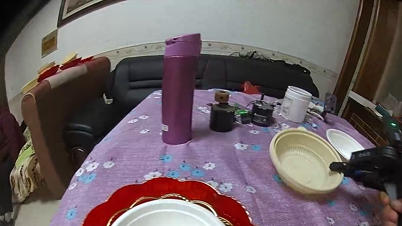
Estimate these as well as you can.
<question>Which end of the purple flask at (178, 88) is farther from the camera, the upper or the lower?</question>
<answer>The lower end</answer>
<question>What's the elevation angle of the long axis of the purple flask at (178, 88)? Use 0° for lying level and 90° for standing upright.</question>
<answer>84 degrees</answer>
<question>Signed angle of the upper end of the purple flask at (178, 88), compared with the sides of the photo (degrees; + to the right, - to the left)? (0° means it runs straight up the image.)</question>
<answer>5</answer>
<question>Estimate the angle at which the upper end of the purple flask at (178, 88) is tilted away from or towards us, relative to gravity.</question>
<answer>5 degrees away from us</answer>
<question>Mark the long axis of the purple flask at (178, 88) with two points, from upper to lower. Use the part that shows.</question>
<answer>(185, 32) and (176, 144)</answer>
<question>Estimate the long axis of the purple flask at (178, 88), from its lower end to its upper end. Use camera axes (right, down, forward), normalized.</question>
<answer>[0.08, -0.95, -0.29]</answer>
